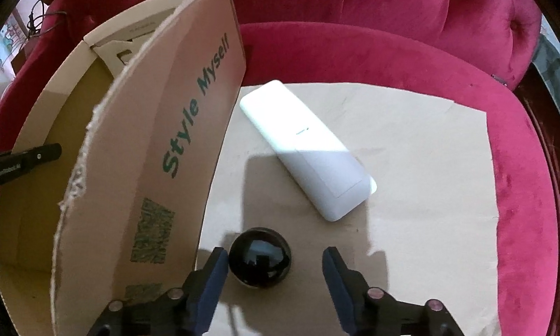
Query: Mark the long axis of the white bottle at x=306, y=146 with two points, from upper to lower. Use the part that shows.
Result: x=254, y=87 and x=354, y=208
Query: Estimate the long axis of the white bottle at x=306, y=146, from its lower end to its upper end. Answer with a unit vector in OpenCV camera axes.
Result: x=-0.53, y=-0.74, z=0.42
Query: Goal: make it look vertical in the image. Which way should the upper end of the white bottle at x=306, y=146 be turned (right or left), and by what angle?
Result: turn it right by 40 degrees
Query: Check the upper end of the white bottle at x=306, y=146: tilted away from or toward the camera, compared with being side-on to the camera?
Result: away from the camera
